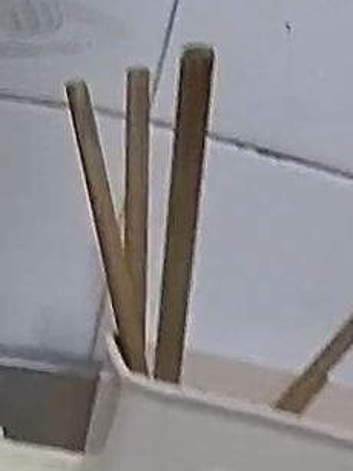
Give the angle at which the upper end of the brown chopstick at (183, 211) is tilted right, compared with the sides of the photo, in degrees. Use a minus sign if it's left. 5
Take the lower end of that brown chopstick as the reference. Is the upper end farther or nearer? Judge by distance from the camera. nearer
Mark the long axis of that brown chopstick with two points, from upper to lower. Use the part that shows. (197, 44) and (167, 381)
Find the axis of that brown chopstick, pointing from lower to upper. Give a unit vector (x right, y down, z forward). [0.08, -0.87, -0.49]
